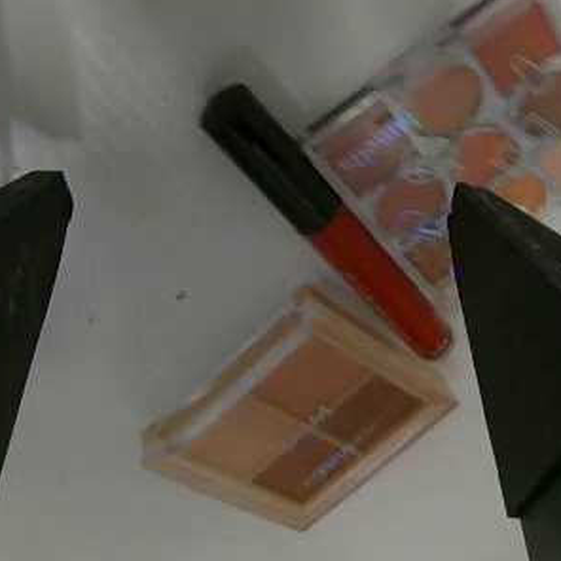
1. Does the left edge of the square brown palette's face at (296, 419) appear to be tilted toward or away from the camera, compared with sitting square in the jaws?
toward
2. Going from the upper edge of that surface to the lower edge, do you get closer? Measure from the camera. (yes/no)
no
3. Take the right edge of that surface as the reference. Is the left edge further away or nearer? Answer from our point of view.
nearer
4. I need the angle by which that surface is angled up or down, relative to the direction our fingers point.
23° up
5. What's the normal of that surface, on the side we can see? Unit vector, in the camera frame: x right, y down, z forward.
(0.22, 0.63, -0.75)
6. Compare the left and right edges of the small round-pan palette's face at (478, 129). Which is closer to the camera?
left
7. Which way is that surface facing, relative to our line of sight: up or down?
down
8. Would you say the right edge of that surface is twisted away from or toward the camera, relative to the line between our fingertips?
away
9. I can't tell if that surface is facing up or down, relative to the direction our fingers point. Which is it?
up
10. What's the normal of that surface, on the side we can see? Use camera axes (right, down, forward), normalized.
(0.26, 0.62, -0.74)
